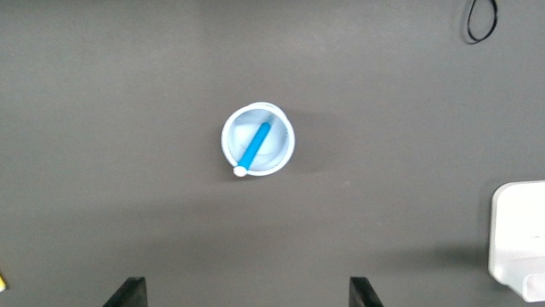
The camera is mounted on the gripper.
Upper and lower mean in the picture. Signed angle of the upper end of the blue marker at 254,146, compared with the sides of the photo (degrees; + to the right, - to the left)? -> 30
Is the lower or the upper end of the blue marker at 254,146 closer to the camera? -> the lower end
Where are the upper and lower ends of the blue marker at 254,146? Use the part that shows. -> 271,115 and 237,176
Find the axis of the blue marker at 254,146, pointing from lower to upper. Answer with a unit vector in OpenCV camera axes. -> (0.33, -0.66, 0.67)
